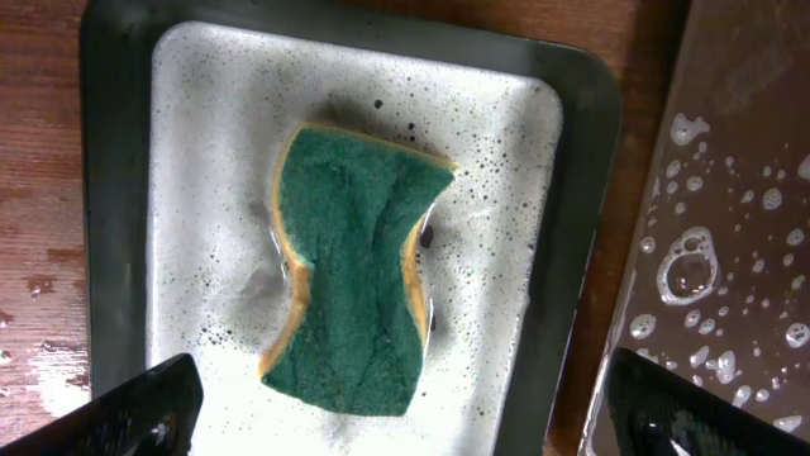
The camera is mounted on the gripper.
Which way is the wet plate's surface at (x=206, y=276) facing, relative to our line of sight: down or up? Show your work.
Normal (right, down, forward): (0.13, 0.20, -0.97)
Result: down
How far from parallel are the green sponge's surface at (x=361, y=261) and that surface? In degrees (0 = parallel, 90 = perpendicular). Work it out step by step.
Normal (right, down, forward): (0.21, 0.14, -0.97)
Other normal: (0.13, 0.20, -0.97)
Result: 5°
